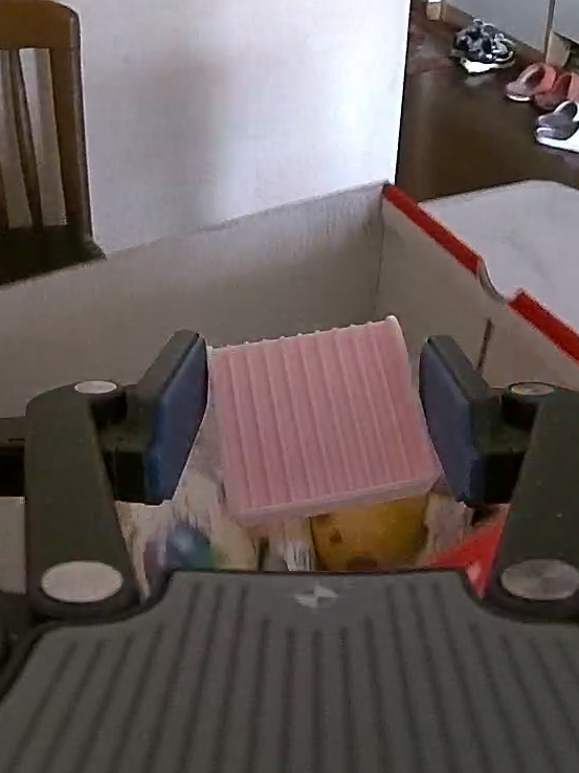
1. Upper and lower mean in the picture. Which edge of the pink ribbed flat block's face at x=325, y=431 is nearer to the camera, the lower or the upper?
The lower edge.
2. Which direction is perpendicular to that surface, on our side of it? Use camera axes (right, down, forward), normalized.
x=-0.05, y=-0.30, z=-0.95
